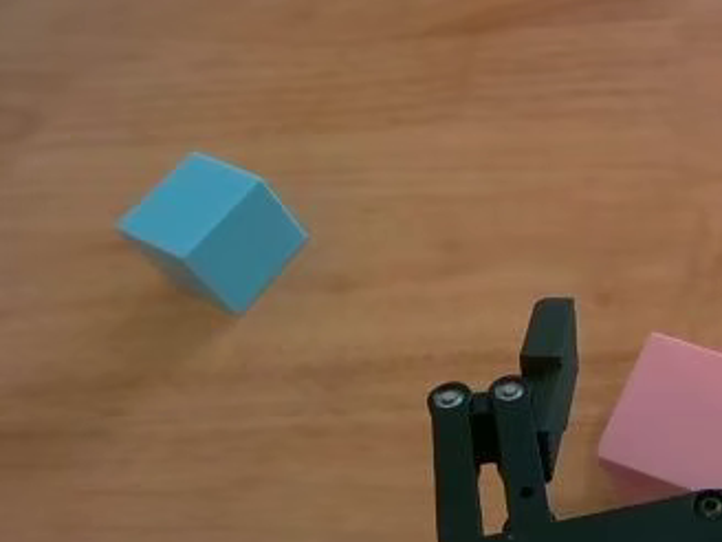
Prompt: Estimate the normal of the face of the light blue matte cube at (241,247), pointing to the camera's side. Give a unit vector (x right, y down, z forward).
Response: (0.70, 0.34, -0.63)

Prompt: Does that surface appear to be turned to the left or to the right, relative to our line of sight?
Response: right

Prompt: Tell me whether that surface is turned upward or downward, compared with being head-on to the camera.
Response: down

